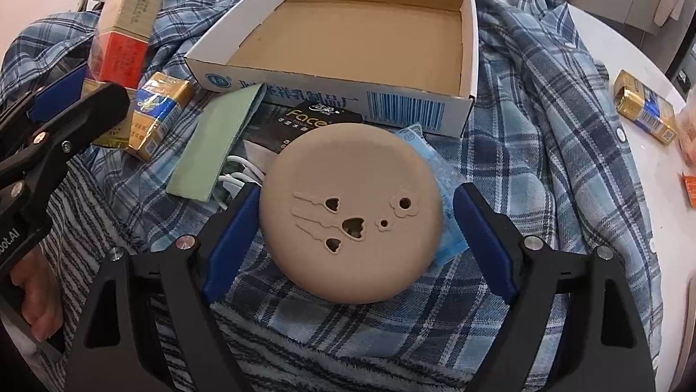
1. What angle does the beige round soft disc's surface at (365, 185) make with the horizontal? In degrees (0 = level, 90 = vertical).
15 deg
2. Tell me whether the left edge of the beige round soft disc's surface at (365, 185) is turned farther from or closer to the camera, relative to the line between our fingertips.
closer
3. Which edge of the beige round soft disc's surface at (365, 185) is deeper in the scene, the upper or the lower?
upper
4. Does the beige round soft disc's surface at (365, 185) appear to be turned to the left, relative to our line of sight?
no
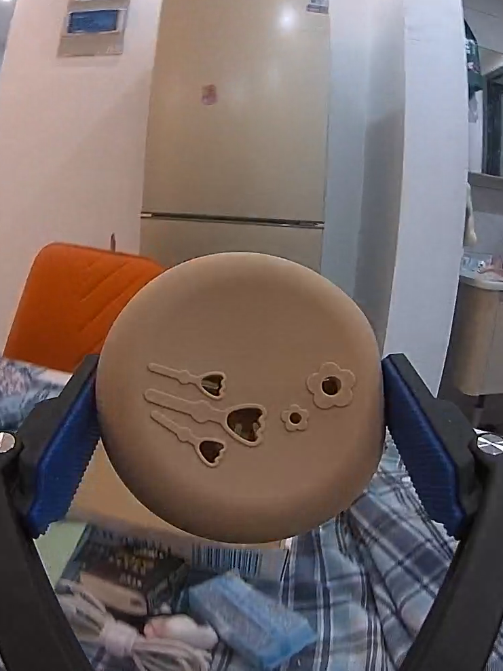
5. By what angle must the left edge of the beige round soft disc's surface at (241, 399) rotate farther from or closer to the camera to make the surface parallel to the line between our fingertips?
turn it 3 deg farther from the camera
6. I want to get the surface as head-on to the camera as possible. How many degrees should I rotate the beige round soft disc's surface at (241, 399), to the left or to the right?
turn it 3 deg left
